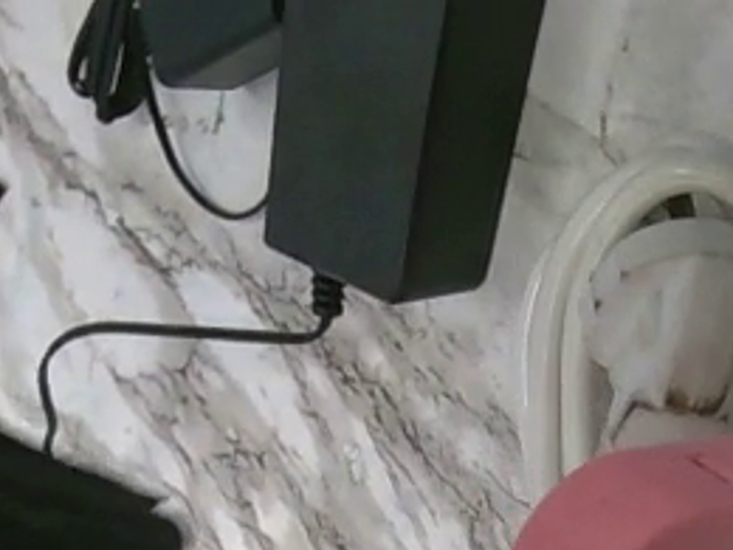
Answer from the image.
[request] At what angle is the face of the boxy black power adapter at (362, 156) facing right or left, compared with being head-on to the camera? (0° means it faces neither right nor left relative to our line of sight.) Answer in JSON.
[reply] {"direction": "left", "degrees": 43}
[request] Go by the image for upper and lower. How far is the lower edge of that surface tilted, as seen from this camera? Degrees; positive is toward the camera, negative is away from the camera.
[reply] -4
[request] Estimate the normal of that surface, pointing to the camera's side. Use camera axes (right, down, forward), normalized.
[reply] (-0.68, 0.12, -0.72)
